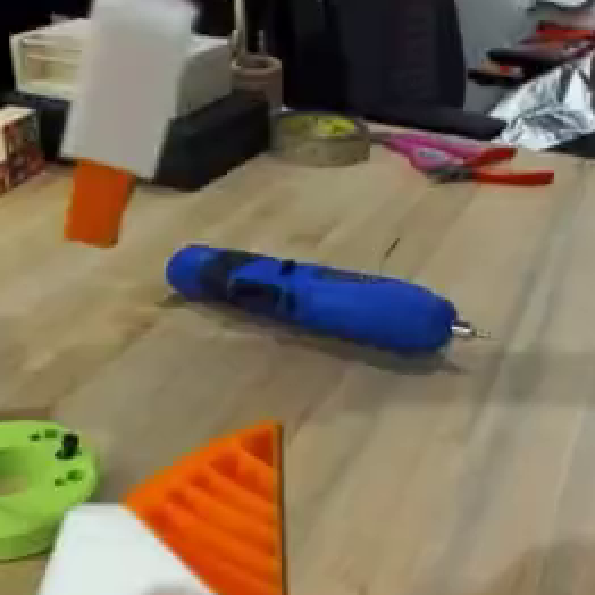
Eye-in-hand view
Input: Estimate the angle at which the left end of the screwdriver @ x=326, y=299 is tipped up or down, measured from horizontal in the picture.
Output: 13° up
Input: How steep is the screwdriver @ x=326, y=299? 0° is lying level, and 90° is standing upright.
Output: 2°
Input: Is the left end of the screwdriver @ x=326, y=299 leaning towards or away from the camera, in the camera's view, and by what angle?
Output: 21° away
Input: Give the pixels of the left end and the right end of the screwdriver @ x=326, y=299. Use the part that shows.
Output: x=167, y=262 and x=486, y=338
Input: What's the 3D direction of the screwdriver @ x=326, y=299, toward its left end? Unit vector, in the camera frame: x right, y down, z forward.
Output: (-0.90, -0.22, 0.37)
